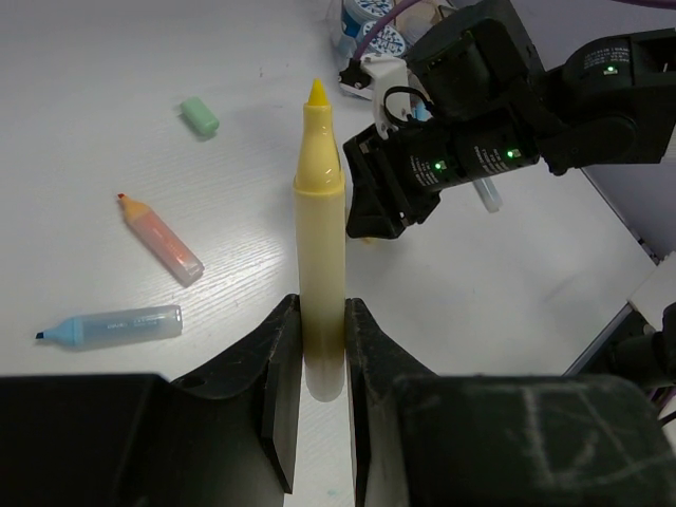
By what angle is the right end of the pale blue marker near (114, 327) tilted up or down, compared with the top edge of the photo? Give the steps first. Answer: Ends: right (181, 318); left (36, 337)
Result: up by 7 degrees
